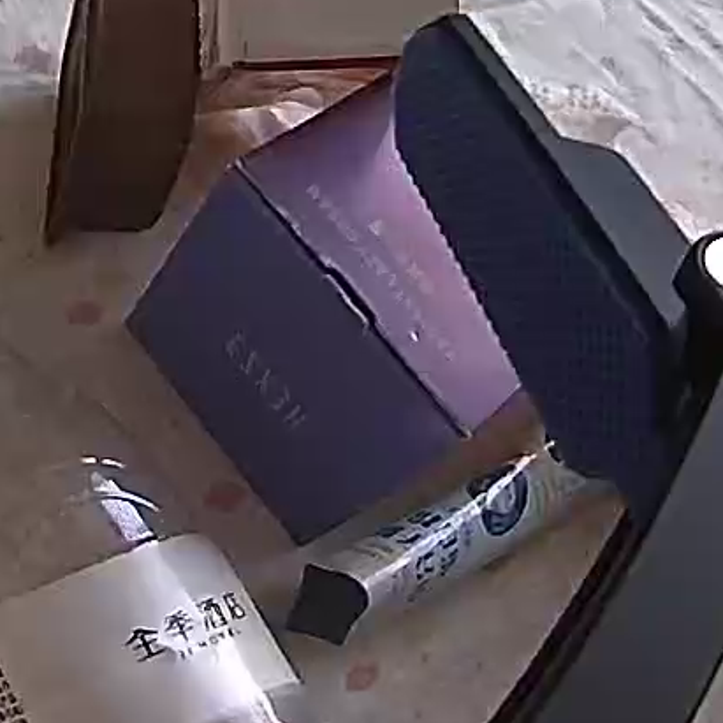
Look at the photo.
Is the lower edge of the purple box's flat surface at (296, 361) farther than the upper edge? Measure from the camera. yes
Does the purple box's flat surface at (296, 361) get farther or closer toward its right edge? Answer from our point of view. closer
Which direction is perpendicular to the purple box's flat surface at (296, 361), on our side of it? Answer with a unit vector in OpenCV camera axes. x=-0.63, y=0.49, z=-0.60
